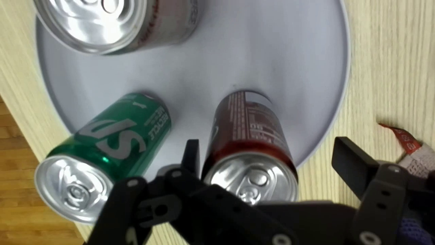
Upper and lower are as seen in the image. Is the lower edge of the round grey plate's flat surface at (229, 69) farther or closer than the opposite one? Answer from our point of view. Farther
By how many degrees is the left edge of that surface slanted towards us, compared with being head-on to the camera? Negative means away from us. -4
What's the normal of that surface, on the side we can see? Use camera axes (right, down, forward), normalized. x=-0.11, y=0.39, z=-0.92
